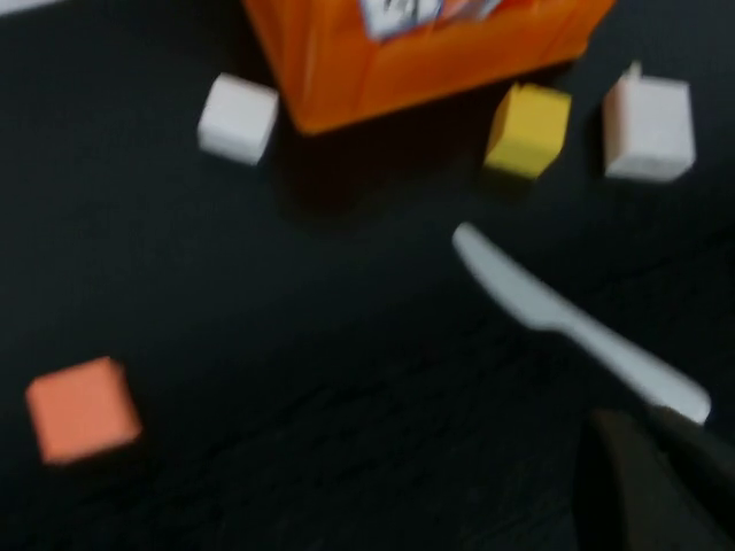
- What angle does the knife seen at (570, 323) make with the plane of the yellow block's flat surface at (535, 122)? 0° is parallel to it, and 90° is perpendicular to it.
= 1°
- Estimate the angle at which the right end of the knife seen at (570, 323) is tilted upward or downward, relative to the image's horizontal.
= 34° downward
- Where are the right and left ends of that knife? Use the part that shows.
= (708, 417) and (448, 240)
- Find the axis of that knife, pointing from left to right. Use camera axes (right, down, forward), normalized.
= (0.82, 0.57, -0.08)
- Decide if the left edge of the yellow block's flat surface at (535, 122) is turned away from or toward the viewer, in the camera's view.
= toward the viewer
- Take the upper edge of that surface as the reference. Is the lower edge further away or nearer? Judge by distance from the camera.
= nearer
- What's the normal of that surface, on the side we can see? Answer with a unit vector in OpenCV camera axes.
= (0.13, -0.29, -0.95)
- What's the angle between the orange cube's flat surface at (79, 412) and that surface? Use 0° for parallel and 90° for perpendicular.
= 0°
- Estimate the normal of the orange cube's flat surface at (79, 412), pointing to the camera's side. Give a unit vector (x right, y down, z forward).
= (0.14, -0.29, -0.95)
